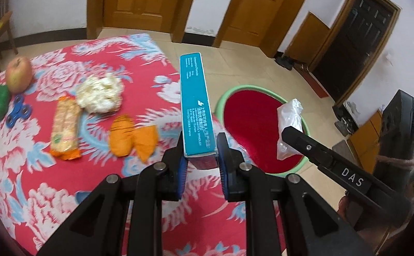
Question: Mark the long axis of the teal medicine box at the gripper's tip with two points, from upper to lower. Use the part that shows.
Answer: [190, 53] and [203, 170]

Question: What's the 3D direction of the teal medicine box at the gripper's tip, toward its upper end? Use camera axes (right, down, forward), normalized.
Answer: (-0.13, -0.90, 0.42)

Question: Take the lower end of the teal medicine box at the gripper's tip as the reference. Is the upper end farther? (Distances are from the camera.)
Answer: Yes

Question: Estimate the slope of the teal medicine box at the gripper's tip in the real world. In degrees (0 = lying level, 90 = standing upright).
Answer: 7°

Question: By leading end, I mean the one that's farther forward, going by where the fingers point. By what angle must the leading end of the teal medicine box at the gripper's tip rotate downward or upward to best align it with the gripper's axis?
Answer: Turn it 38° down

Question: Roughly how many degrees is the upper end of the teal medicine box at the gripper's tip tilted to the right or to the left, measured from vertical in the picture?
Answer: 6° left

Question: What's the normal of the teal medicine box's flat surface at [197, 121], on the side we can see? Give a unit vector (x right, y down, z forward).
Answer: (-0.14, -0.40, -0.91)

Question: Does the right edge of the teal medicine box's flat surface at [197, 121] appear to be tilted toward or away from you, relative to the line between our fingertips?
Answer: Toward

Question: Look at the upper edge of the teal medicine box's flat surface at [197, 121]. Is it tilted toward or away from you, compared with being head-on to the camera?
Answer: Away

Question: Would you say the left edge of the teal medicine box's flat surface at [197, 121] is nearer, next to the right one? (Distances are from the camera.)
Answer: No

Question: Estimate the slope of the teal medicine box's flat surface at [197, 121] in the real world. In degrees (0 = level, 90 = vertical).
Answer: 27°

